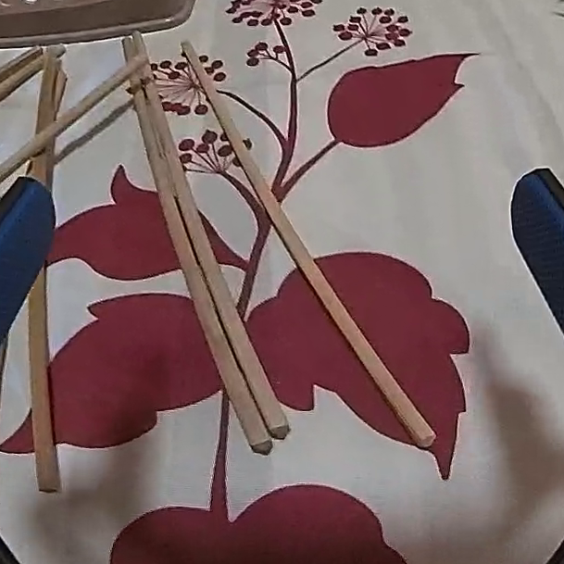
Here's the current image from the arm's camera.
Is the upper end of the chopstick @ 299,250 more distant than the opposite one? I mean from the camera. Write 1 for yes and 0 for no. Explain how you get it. Ends: upper 181,42; lower 426,448
Axis, lower to upper (right, down, forward): (-0.39, -0.74, 0.54)
Result: 1
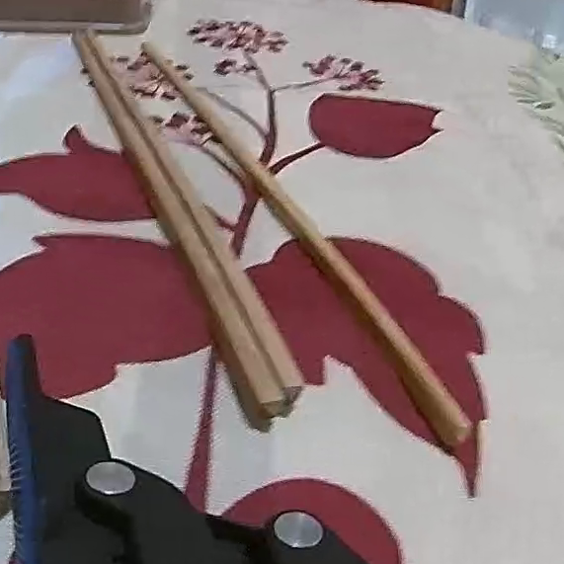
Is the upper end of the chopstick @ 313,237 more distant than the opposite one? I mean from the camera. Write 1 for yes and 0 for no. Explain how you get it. Ends: upper 141,46; lower 458,445
Axis, lower to upper (right, down, forward): (-0.45, -0.64, 0.63)
Result: 1
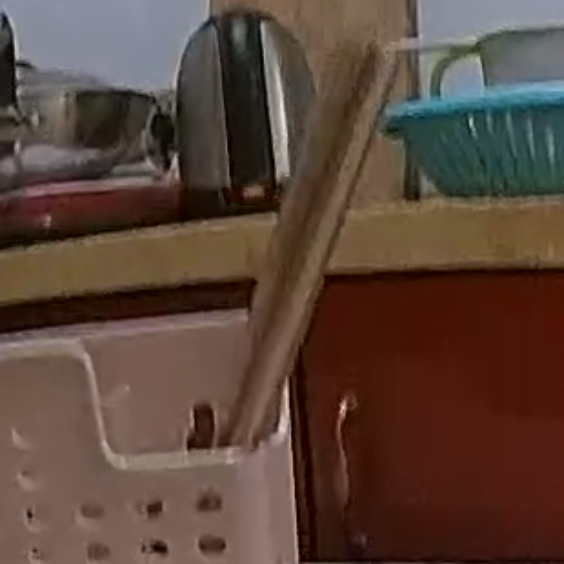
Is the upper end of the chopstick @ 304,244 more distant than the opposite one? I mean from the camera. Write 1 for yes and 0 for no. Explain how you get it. Ends: upper 371,39; lower 239,451
Axis, lower to upper (right, down, forward): (0.26, -0.86, -0.43)
Result: 0
